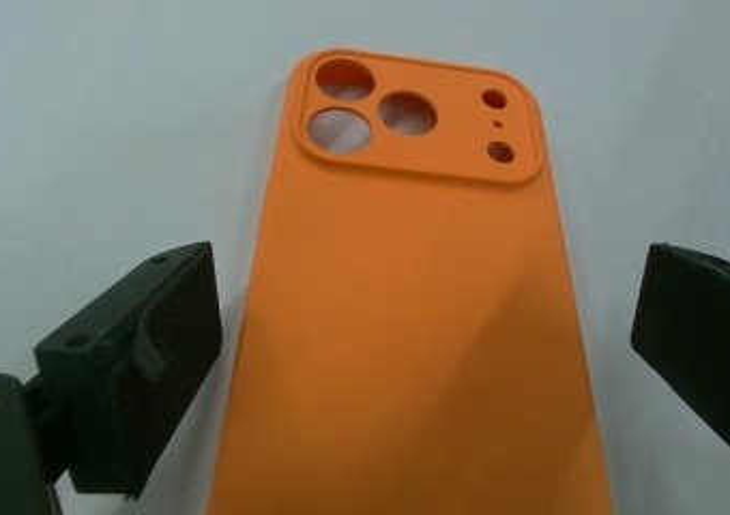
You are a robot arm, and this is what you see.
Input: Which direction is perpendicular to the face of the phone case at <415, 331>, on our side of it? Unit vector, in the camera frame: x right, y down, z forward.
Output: x=0.10, y=-0.46, z=-0.88
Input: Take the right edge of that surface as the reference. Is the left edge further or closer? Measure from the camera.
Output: Closer
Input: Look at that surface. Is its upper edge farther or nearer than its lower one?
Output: Farther
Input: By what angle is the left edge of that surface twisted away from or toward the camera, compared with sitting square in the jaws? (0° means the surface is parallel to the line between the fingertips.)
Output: 7° toward
